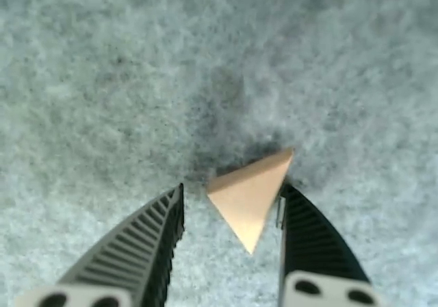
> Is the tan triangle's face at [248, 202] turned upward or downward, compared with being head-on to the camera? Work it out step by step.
Normal (right, down, forward): [-0.03, 0.39, -0.92]
Result: Down
